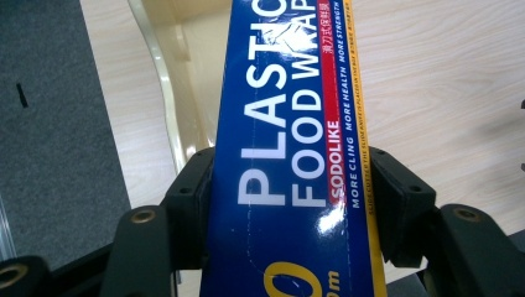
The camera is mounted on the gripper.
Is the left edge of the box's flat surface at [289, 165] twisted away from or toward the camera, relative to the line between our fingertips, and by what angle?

away by 1 degree

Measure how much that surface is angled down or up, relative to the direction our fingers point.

up by 39 degrees

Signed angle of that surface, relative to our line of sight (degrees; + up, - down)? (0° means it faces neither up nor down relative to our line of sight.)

18

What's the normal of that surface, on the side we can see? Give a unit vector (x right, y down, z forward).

x=-0.03, y=-0.37, z=-0.93

